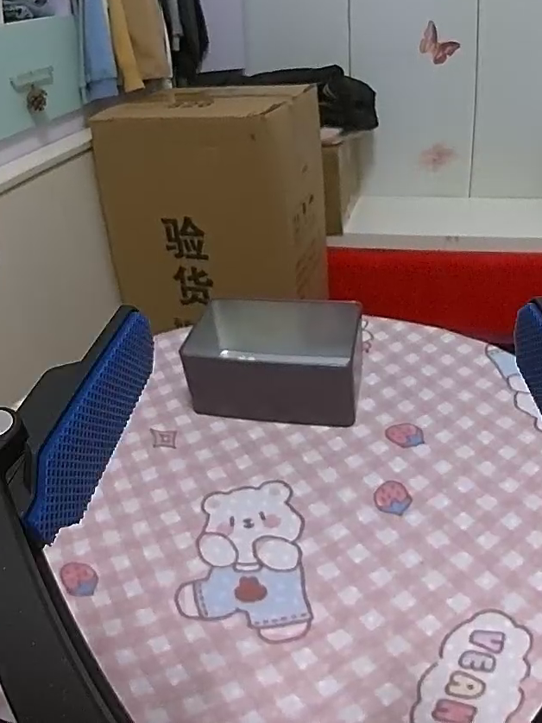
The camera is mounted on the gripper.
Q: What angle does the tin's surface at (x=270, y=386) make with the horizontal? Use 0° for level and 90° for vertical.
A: 89 degrees
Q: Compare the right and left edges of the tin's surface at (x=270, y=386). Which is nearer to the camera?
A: right
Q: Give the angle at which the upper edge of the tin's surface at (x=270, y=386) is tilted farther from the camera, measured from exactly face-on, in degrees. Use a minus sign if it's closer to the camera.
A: -41
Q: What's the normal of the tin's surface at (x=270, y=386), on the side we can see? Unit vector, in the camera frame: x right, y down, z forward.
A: x=-0.21, y=0.60, z=-0.77
